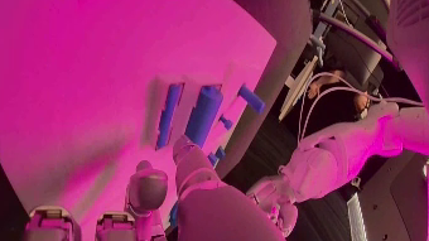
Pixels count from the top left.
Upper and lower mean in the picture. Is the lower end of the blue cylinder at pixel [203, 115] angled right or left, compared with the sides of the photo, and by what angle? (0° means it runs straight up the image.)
left by 22 degrees
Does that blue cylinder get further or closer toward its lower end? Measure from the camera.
further
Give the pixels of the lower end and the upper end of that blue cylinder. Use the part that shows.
[192, 142] and [214, 87]
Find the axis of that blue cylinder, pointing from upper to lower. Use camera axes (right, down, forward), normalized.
x=-0.44, y=0.79, z=0.42
